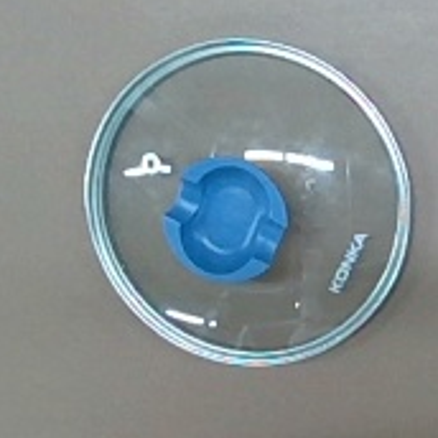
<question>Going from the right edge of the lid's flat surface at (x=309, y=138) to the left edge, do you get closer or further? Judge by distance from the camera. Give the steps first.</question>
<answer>Normal (right, down, forward): (-0.27, 0.13, -0.95)
Result: further</answer>
